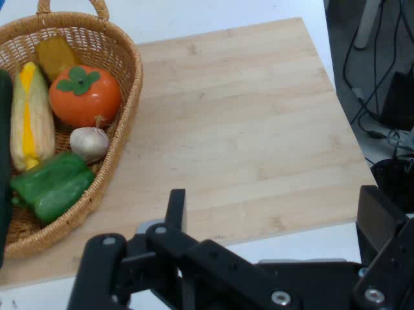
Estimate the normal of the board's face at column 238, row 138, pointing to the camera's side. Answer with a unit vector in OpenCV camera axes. x=-0.04, y=-0.55, z=-0.83
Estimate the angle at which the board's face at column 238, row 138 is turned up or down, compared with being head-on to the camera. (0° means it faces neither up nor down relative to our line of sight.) Up by 36 degrees
